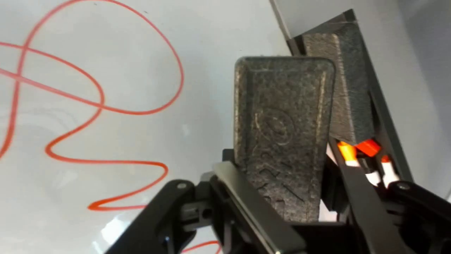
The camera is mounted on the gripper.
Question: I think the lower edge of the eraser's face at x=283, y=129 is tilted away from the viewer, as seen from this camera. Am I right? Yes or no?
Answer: Yes

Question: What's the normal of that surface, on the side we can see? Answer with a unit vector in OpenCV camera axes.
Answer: (-0.02, 0.15, -0.99)

